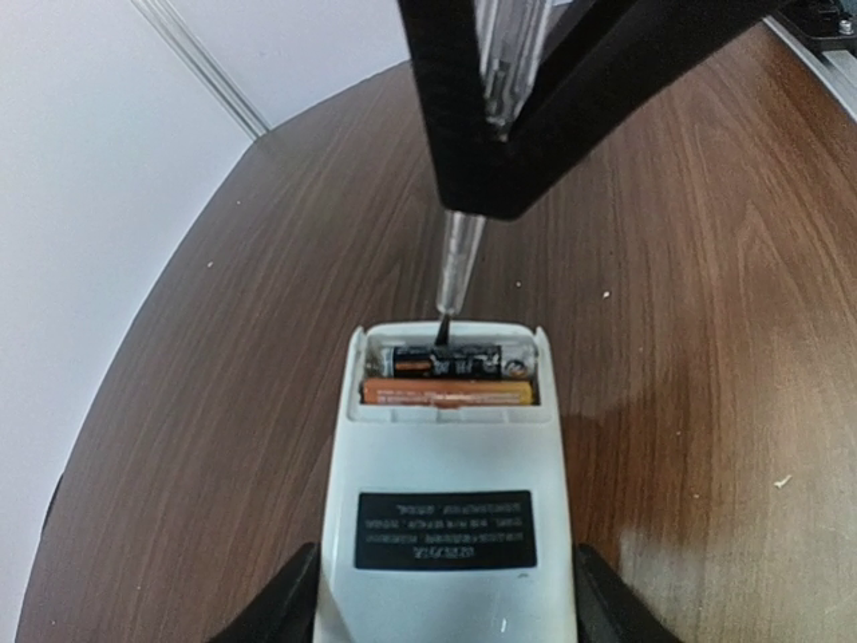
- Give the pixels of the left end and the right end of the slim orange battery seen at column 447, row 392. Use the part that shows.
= column 363, row 390 and column 532, row 393
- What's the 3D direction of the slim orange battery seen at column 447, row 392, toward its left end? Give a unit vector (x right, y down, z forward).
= [-1.00, -0.01, 0.07]
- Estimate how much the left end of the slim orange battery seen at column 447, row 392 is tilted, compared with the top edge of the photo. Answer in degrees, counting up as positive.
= 1
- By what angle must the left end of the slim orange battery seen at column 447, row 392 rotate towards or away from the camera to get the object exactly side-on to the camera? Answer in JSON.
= {"turn": "towards", "degrees": 1}
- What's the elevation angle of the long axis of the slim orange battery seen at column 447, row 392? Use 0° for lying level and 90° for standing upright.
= 27°
